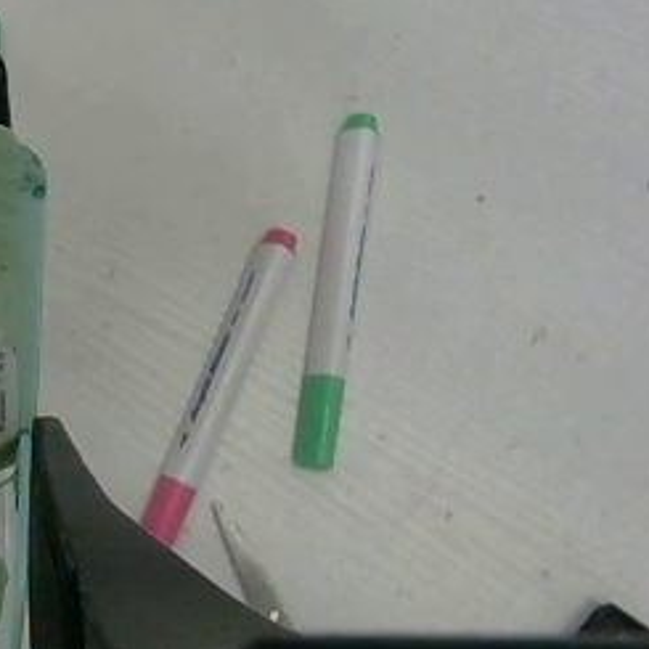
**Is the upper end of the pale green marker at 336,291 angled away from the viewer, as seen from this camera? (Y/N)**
Y

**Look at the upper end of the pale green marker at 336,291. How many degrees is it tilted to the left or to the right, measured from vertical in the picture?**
to the right by 8 deg

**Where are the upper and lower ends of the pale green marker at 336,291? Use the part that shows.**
361,112 and 311,468

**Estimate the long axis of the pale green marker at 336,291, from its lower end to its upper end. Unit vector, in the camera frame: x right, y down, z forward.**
x=0.13, y=-0.97, z=0.22

